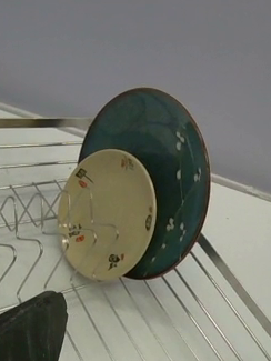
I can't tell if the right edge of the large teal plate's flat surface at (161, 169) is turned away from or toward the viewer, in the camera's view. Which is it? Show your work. Normal (right, down, forward): (-0.73, -0.01, -0.68)
Result: toward the viewer
